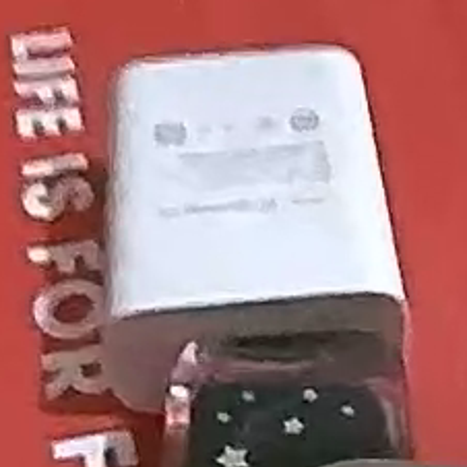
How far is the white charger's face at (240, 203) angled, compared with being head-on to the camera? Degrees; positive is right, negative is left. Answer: -4
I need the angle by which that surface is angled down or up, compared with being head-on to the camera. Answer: up by 45°
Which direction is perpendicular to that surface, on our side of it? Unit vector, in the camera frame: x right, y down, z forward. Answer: x=-0.05, y=-0.69, z=-0.72
